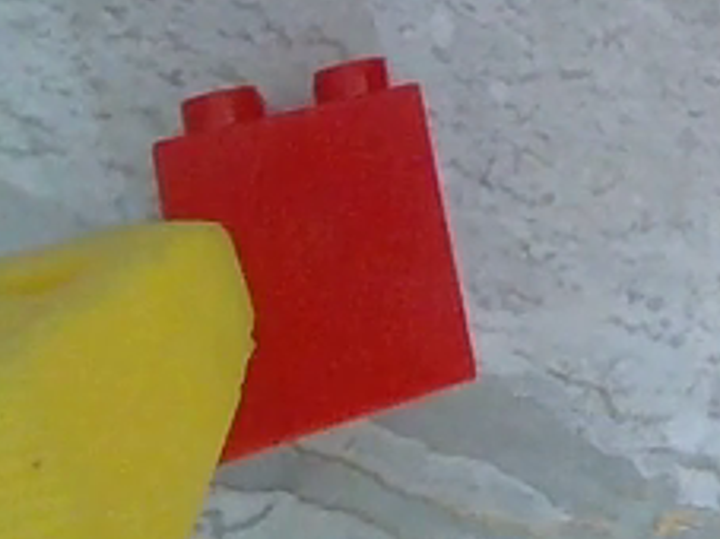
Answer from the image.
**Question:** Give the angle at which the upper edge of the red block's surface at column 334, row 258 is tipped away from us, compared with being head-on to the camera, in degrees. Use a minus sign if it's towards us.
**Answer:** -3

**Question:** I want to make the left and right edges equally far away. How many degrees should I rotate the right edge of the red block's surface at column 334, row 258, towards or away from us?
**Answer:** turn it towards us by 2 degrees

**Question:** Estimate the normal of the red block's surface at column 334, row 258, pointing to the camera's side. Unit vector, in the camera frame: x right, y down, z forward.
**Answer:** x=0.06, y=0.06, z=-1.00

